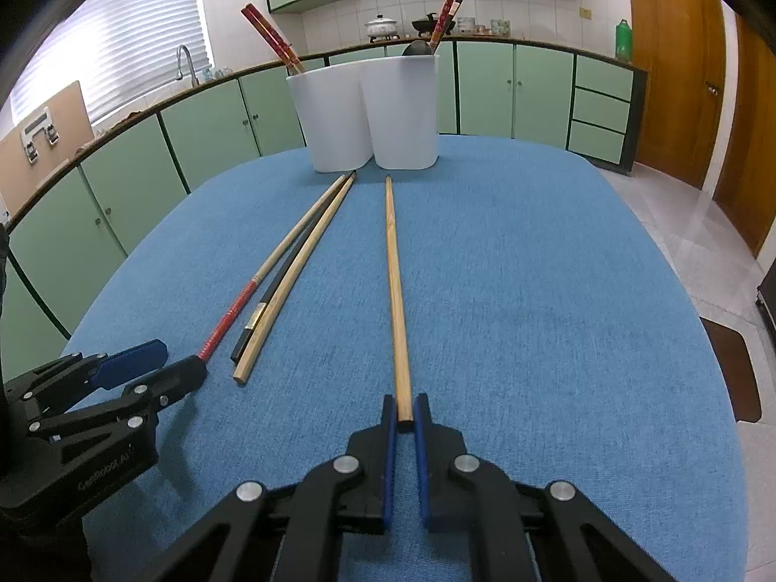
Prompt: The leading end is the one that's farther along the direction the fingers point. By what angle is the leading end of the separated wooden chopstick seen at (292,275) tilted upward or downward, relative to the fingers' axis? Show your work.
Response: Ends: upper (356,173); lower (238,382)
Axis, lower to upper (right, down, forward): x=0.18, y=-0.70, z=0.69
Fingers: x=0.05, y=-0.13, z=0.99
Result: up by 37°

